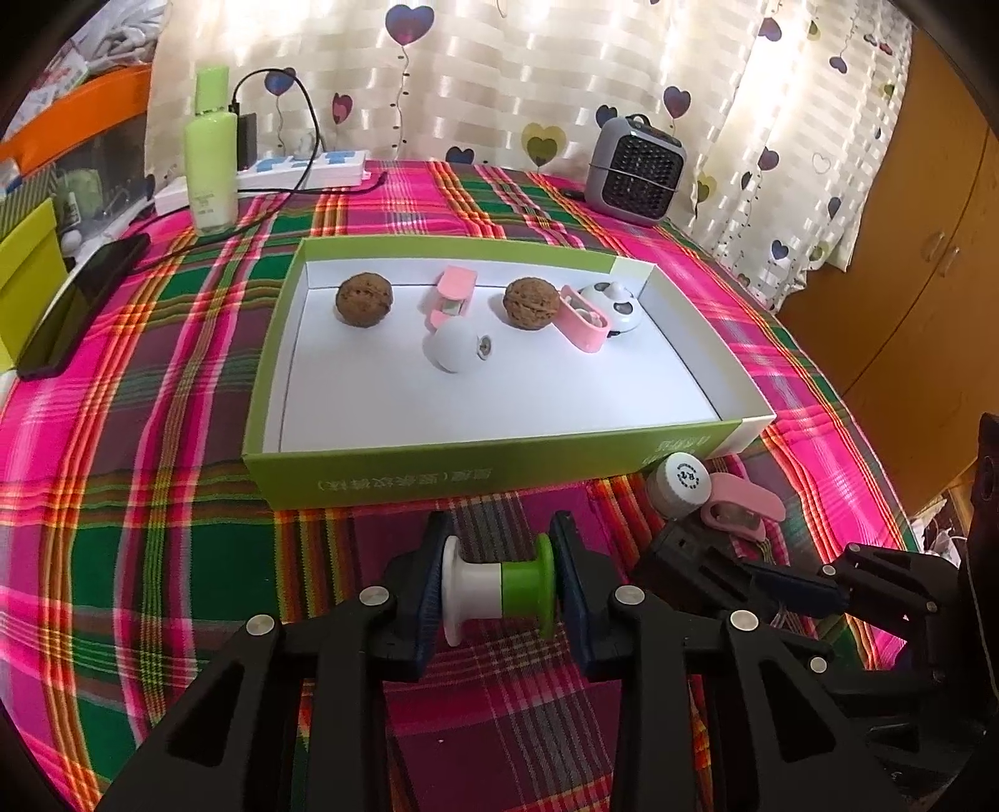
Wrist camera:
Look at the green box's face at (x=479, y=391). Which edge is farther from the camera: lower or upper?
Upper.
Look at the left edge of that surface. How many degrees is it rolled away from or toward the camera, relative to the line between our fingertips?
12 degrees toward.
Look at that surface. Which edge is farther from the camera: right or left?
Right.
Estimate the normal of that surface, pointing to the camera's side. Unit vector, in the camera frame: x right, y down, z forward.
[0.22, -0.63, -0.75]
